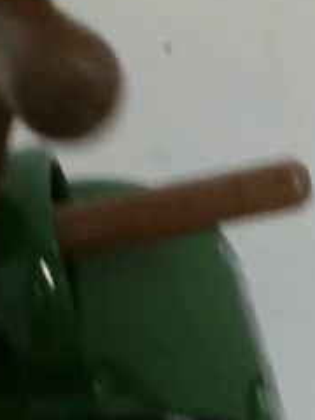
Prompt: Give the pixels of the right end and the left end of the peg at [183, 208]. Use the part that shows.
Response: [311, 180] and [57, 236]

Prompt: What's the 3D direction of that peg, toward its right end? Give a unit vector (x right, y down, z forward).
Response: x=0.98, y=-0.21, z=-0.04

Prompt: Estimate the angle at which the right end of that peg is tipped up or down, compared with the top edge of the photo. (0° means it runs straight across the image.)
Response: Up by 12°.

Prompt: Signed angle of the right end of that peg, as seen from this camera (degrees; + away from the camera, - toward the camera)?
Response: -1

